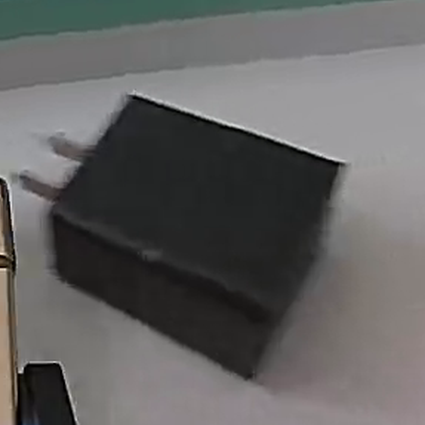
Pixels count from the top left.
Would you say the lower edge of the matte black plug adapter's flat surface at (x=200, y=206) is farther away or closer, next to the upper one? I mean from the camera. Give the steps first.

Normal (right, down, forward): (0.01, -0.58, -0.81)
Result: closer

